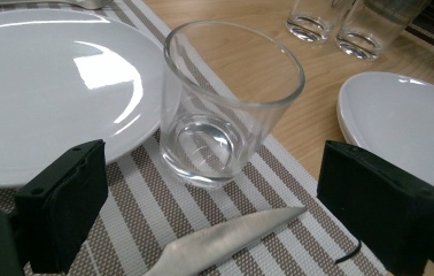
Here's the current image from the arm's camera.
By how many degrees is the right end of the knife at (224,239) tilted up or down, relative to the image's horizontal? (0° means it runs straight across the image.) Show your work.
Ends: right (304,206); left (143,271)
Result: 22 deg up
